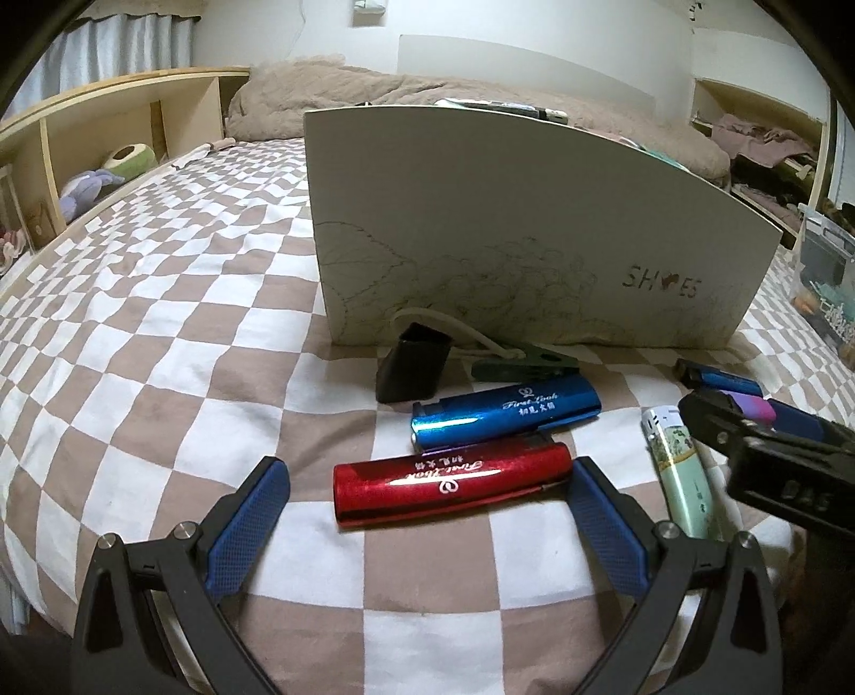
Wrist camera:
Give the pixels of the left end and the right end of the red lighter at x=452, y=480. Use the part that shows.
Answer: x=333, y=499 and x=570, y=451
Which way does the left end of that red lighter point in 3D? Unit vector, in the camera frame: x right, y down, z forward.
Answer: x=-0.98, y=0.12, z=-0.18
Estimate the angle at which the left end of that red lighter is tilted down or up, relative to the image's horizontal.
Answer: down by 12 degrees
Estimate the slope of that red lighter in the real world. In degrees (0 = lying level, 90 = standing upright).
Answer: 0 degrees
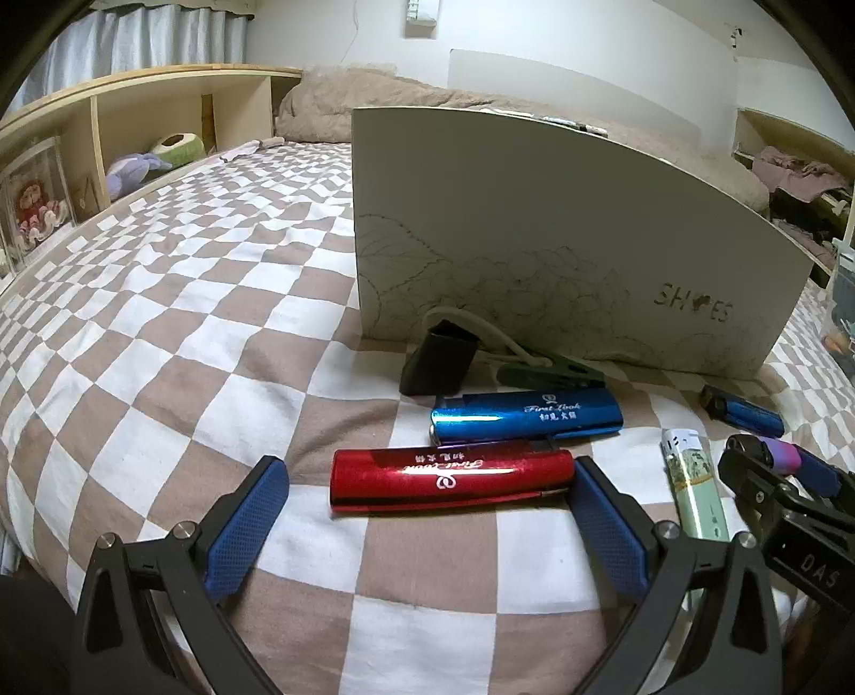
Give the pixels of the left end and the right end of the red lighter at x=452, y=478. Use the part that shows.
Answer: x=328, y=481 and x=574, y=464
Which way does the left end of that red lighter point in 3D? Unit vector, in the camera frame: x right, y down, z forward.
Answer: x=-0.99, y=0.01, z=-0.11
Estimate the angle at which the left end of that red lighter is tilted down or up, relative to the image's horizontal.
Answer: down by 4 degrees
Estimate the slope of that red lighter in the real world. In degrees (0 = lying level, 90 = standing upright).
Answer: 0 degrees
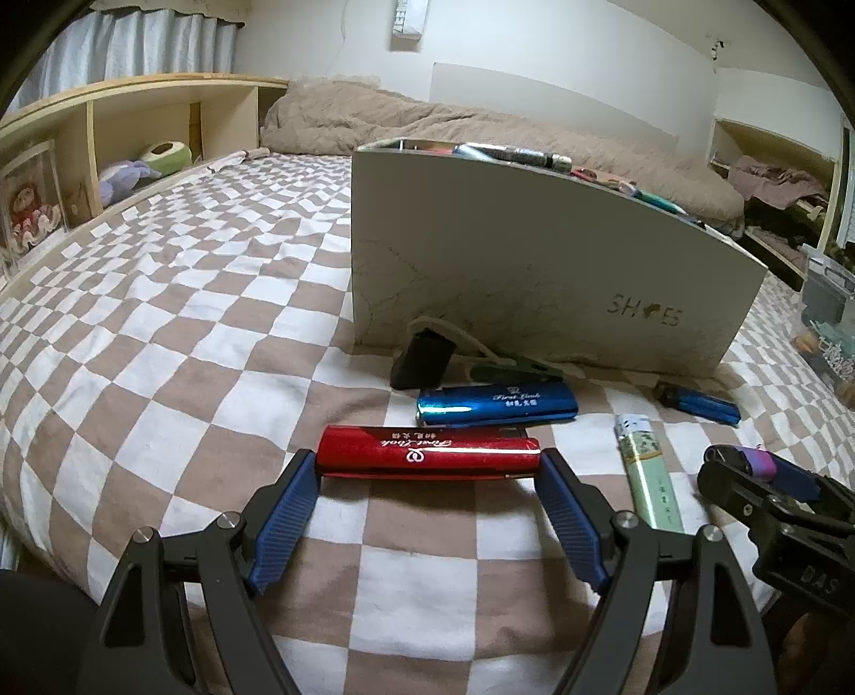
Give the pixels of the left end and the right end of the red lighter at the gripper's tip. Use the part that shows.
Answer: x=316, y=448 and x=540, y=454
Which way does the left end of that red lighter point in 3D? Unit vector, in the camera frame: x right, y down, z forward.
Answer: x=-1.00, y=-0.02, z=0.04
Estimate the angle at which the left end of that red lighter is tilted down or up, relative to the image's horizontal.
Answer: up by 2 degrees
